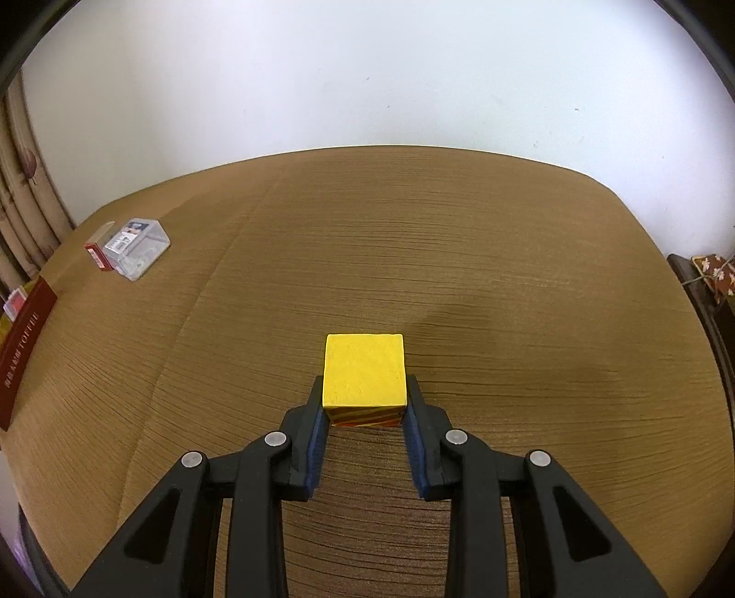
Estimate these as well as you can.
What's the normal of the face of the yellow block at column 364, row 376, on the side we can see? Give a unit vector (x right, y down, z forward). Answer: [-0.07, -0.67, -0.74]
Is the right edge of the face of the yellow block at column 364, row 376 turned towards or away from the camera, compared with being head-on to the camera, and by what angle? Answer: Towards by 5°
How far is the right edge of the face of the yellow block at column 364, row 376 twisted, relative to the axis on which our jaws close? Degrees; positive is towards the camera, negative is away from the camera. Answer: 4
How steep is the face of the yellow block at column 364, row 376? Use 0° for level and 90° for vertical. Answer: 1°
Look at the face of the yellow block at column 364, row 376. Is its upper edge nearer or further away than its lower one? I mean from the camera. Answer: Further away
